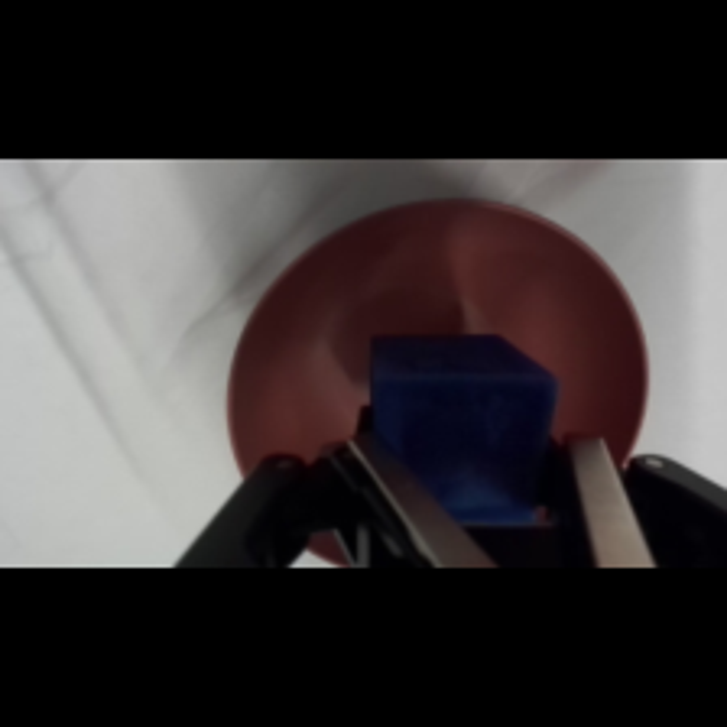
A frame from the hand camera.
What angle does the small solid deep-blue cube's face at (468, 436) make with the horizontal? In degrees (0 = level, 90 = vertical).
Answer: 8 deg
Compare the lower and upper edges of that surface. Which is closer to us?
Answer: Upper
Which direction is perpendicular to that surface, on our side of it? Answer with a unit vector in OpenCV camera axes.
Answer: (-0.04, 0.21, -0.98)
